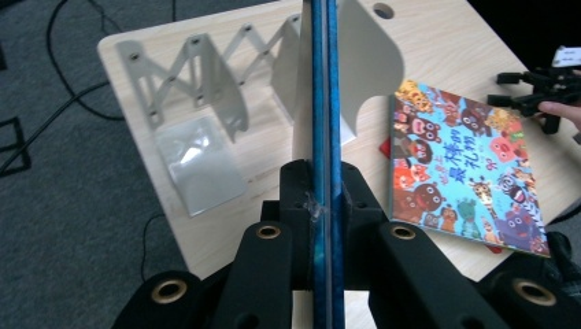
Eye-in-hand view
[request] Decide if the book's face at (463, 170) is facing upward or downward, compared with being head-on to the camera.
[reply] upward
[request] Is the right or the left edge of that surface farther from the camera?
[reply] the right edge
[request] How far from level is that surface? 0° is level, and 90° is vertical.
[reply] 1 degree
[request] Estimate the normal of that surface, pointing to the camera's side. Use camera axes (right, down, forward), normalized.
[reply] [0.21, -0.41, -0.89]
